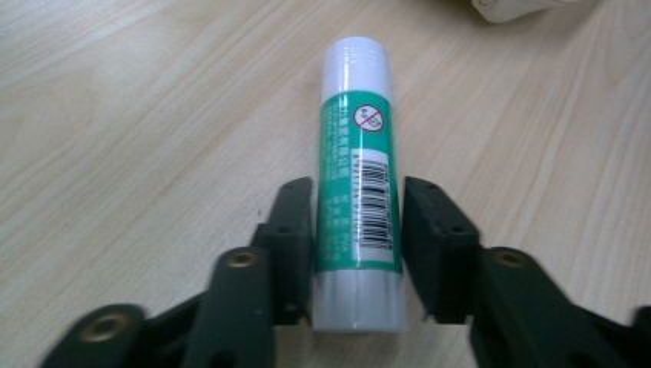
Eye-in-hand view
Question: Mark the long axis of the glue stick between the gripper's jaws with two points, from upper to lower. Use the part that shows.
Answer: (354, 37) and (357, 332)

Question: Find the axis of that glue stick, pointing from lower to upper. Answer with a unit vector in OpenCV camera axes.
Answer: [0.03, -0.92, 0.38]

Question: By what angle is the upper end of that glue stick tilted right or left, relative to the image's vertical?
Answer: 1° left

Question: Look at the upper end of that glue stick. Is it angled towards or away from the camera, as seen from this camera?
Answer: away

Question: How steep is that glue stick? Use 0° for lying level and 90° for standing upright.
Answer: 3°

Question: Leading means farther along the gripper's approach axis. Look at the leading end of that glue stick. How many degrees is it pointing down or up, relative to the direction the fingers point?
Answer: 49° up

